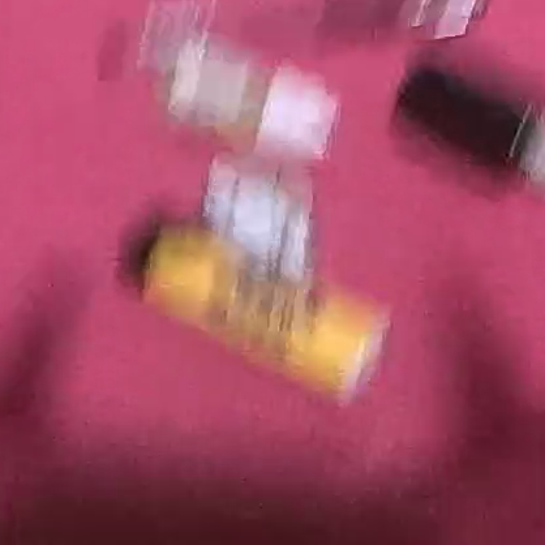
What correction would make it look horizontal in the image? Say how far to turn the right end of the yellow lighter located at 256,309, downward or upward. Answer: Turn it 28 degrees upward.
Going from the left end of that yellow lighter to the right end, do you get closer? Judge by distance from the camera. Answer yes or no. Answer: Yes.
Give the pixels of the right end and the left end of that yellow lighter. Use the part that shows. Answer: 374,367 and 144,243
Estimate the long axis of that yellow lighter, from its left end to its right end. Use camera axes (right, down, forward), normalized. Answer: x=0.83, y=0.47, z=-0.30
